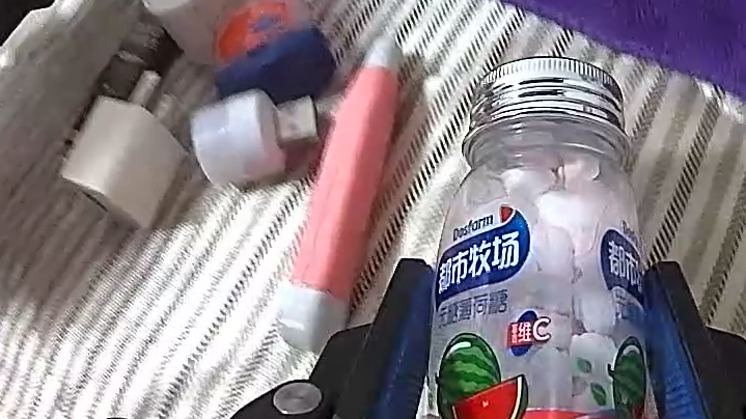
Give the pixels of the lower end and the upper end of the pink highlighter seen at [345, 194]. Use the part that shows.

[308, 350] and [389, 40]

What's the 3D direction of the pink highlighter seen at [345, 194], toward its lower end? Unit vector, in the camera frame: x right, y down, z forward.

x=-0.22, y=0.91, z=-0.35

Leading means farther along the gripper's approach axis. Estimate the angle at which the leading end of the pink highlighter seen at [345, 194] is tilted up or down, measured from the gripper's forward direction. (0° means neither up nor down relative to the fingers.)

44° up

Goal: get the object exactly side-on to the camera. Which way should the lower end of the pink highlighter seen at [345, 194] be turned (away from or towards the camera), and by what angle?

Turn it 22° away from the camera

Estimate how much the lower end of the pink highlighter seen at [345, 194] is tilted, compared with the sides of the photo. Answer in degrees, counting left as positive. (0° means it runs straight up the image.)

15

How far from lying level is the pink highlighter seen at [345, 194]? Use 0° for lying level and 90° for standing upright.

1°

